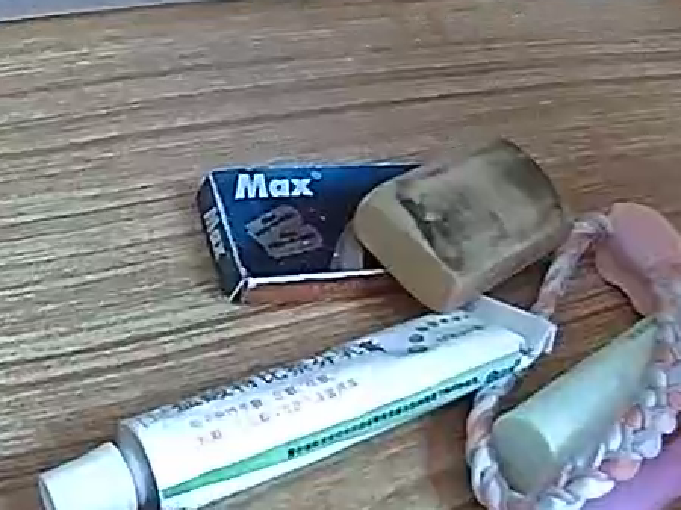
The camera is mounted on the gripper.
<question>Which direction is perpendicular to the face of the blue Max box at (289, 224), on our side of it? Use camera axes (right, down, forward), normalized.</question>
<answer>(0.21, -0.63, -0.75)</answer>
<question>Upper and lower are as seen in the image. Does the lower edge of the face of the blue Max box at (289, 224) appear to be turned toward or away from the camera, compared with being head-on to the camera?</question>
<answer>Toward</answer>
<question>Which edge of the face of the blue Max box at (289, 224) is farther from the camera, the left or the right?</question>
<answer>Right</answer>
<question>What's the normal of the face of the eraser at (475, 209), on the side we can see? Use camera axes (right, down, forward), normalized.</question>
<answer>(0.26, -0.65, -0.71)</answer>
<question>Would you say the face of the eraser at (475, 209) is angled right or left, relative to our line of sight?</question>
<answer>Right</answer>
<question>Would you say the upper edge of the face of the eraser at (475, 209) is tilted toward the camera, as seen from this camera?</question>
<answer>No</answer>
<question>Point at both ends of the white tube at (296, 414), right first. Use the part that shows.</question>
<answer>(545, 314) and (43, 506)</answer>
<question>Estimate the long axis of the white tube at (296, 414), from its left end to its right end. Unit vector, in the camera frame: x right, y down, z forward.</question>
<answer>(0.82, -0.26, 0.51)</answer>
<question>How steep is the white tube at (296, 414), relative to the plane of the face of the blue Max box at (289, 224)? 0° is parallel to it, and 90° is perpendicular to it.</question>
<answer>3 degrees</answer>
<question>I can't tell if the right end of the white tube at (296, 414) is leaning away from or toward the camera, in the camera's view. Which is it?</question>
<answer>Away</answer>
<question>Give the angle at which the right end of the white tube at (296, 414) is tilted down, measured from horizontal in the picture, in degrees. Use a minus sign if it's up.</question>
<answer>-21</answer>
